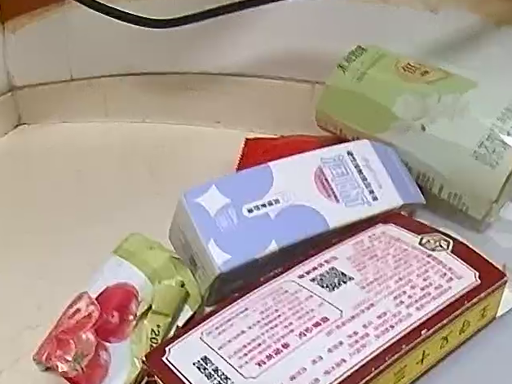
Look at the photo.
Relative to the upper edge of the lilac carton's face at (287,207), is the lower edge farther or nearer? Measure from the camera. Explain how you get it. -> Normal (right, down, forward): x=0.25, y=-0.51, z=-0.82
Result: nearer
